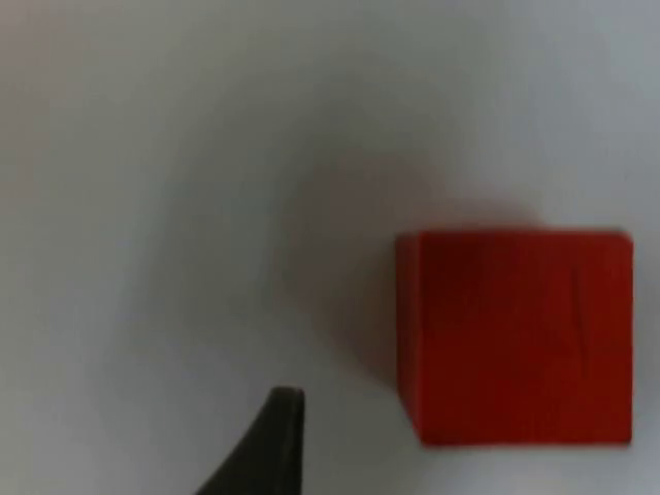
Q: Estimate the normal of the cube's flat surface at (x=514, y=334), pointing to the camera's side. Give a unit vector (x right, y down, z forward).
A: [0.00, -0.06, -1.00]
